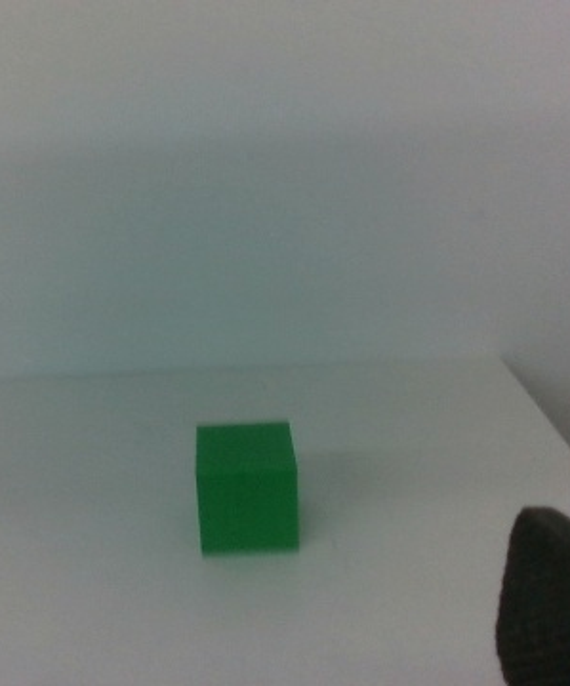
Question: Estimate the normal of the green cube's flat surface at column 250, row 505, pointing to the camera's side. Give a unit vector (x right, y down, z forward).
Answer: [0.10, 0.40, -0.91]

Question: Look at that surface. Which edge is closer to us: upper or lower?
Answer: The upper edge

